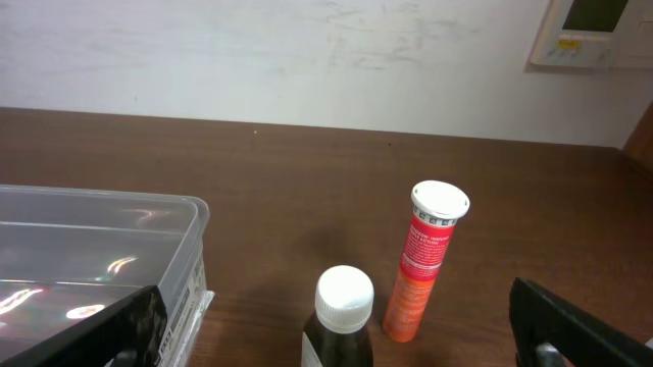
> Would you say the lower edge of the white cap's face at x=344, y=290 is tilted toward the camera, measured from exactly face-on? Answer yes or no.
Yes
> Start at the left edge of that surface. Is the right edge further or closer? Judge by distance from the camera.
Further
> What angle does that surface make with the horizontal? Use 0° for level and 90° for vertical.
4 degrees
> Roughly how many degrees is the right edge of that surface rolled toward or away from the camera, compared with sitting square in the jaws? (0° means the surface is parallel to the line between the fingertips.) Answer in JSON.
{"direction": "away", "degrees": 5}
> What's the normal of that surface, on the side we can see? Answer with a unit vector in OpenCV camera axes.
[0.10, -0.81, -0.58]
